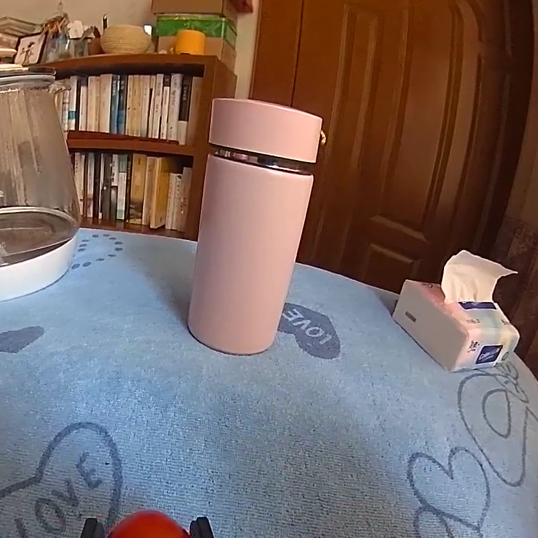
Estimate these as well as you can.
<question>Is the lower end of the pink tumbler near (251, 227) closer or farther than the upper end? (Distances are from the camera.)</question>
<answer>farther</answer>
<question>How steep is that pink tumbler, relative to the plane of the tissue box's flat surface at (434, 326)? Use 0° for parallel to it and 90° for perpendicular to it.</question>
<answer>2°</answer>
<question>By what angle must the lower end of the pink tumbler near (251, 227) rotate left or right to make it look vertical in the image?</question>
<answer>turn it 9° right</answer>
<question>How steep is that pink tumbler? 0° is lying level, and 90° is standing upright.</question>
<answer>87°</answer>
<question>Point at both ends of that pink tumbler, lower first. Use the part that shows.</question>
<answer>(228, 352) and (268, 103)</answer>
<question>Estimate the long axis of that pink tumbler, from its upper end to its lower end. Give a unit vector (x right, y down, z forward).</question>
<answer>[-0.21, 0.91, 0.35]</answer>
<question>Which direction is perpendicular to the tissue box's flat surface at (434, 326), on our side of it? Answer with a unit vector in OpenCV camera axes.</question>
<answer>[-0.85, -0.03, -0.52]</answer>
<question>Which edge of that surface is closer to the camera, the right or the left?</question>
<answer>right</answer>
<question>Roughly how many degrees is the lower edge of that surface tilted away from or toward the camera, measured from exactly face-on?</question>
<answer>1° toward</answer>
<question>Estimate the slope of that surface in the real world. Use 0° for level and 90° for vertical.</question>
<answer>89°</answer>
